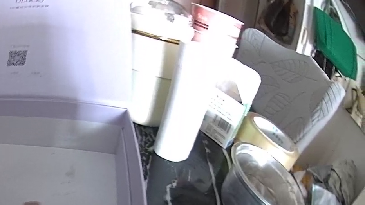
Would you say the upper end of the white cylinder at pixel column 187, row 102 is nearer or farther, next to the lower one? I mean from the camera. nearer
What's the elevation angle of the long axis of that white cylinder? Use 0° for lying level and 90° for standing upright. 87 degrees
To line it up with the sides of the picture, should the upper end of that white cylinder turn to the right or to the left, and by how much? turn it 15 degrees left
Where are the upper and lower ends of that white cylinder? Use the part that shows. column 201, row 43 and column 169, row 160
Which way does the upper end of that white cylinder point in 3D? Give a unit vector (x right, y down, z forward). [0.29, -0.89, -0.37]
